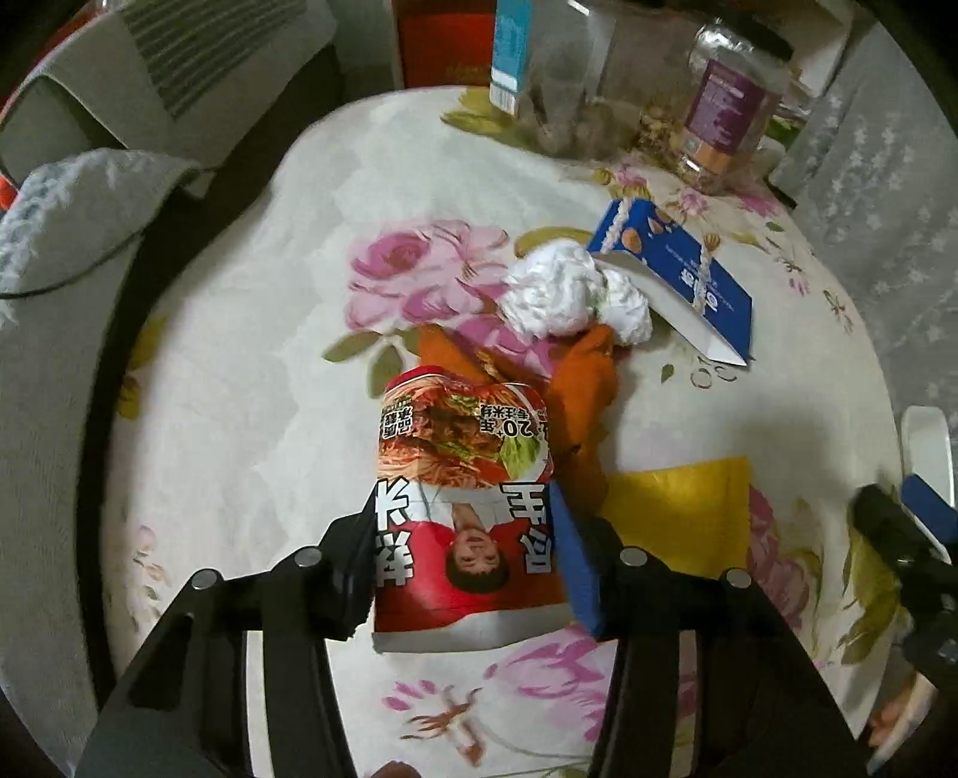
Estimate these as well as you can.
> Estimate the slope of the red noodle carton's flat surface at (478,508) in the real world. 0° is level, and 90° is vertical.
27 degrees
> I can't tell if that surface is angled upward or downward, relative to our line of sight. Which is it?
Upward
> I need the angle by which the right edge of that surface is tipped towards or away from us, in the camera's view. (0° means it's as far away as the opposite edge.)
24 degrees away from us
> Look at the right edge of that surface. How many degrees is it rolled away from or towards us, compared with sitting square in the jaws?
21 degrees away from us
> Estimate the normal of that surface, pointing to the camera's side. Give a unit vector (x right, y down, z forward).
(0.38, -0.57, -0.73)
